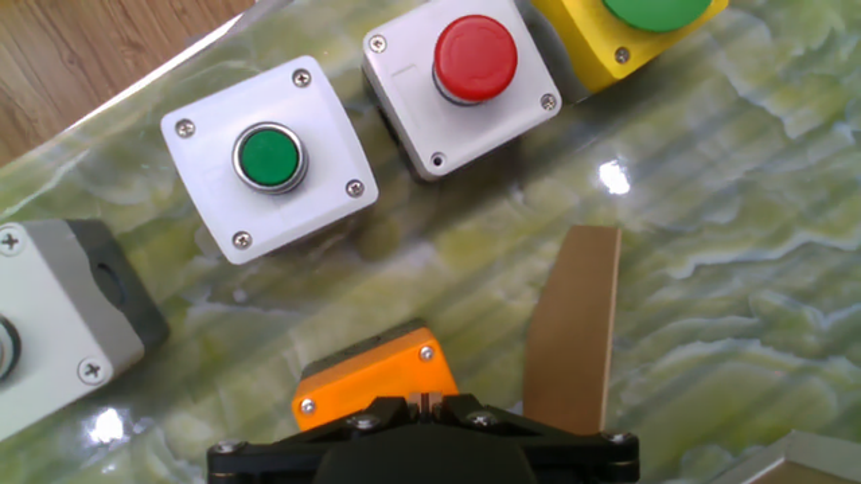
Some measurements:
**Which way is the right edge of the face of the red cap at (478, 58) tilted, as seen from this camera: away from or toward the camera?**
away

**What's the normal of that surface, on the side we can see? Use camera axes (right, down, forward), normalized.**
x=0.08, y=0.04, z=-1.00

